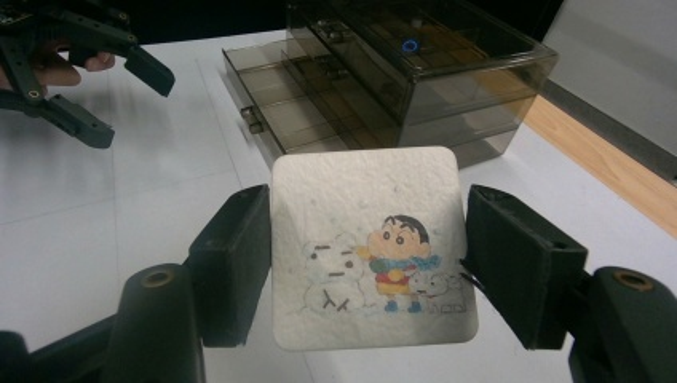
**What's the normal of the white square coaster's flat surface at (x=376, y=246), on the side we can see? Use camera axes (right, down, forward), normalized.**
x=0.00, y=-0.22, z=-0.98

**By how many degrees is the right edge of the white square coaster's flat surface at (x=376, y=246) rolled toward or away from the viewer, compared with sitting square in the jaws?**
1 deg toward

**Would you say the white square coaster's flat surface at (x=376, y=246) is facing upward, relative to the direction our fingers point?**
Yes

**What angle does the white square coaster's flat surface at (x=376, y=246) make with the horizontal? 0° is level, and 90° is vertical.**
29 deg

